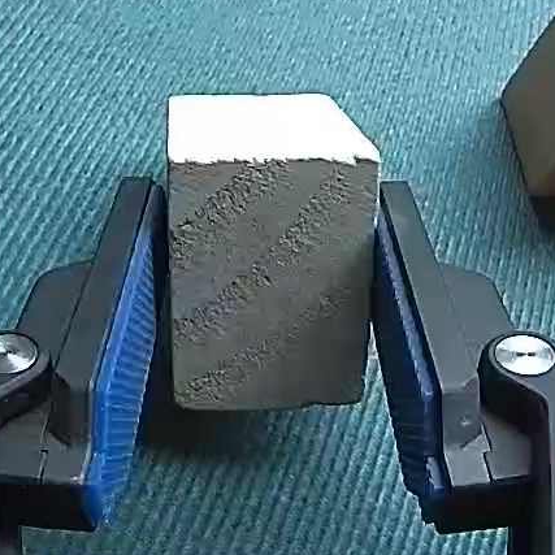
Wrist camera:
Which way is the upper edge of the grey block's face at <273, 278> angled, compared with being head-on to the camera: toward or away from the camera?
toward
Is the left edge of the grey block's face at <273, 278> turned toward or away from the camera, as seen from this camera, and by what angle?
toward by 4 deg
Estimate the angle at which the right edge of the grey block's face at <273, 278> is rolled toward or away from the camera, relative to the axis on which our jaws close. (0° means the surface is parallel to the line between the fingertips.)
away by 2 deg
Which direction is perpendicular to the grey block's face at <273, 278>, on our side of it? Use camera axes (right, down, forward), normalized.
[0.07, 0.41, -0.91]
